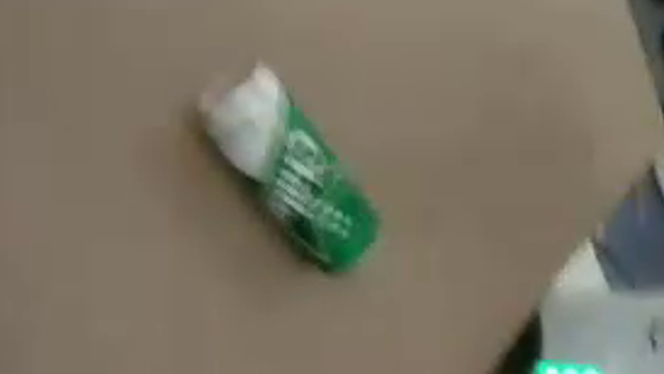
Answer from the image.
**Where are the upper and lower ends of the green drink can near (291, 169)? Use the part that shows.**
(225, 78) and (360, 258)

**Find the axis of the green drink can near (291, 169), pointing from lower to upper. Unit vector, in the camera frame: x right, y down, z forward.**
x=-0.55, y=-0.71, z=-0.43

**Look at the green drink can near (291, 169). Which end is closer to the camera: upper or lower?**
the upper end

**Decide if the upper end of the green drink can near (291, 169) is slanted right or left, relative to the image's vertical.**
left

